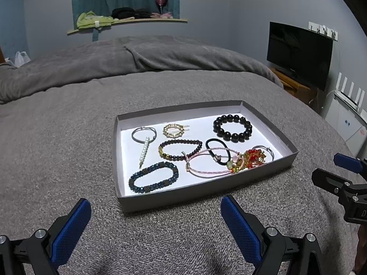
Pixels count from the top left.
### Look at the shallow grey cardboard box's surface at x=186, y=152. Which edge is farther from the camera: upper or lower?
The upper edge

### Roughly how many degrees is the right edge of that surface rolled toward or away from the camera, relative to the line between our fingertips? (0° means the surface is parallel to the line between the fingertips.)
4 deg toward the camera

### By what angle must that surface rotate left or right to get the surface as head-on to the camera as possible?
Turn it 5 deg left

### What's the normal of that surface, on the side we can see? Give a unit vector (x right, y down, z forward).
[0.04, -0.79, -0.61]

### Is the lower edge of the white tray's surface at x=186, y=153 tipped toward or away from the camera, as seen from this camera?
Toward the camera

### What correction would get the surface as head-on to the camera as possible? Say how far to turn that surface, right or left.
Turn it 5 deg left

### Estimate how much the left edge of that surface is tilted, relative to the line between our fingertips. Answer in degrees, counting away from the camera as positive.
4

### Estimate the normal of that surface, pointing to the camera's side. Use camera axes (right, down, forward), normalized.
[0.04, -0.80, -0.60]

